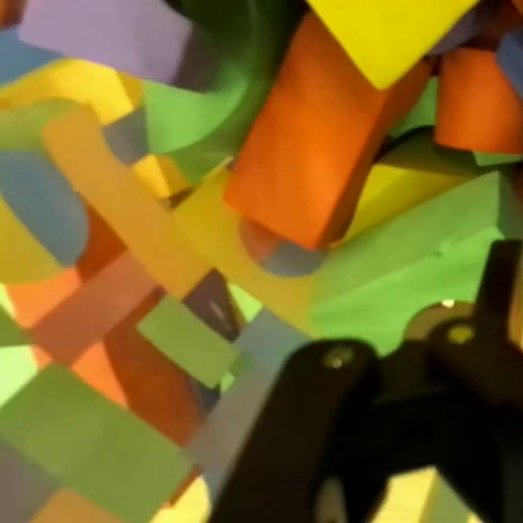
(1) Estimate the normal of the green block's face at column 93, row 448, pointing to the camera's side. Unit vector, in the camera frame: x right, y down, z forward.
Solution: x=0.47, y=-0.40, z=-0.79
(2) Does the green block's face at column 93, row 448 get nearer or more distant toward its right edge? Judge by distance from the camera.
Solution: More distant.
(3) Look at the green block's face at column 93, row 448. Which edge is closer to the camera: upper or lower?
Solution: Lower.
